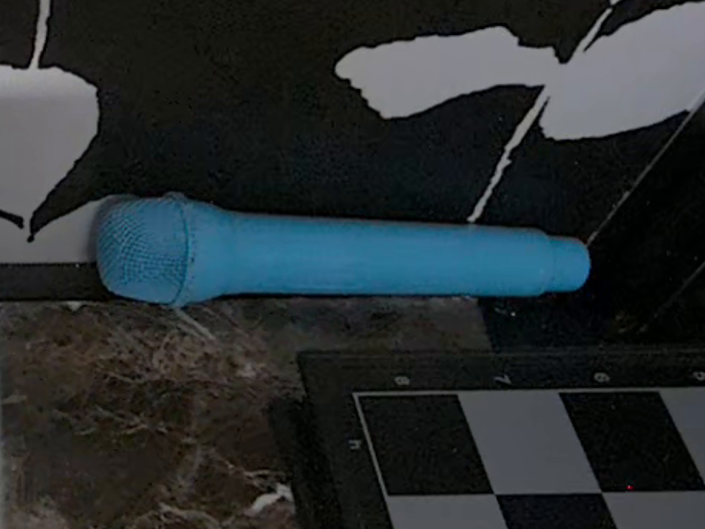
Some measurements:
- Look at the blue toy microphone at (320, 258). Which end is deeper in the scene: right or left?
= The right end
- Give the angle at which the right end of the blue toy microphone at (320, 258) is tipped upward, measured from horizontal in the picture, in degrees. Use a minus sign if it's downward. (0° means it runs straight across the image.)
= -2
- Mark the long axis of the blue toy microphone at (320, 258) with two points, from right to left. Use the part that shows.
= (589, 268) and (93, 249)
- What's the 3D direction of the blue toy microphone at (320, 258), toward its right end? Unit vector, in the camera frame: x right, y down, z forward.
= (0.85, 0.02, 0.52)
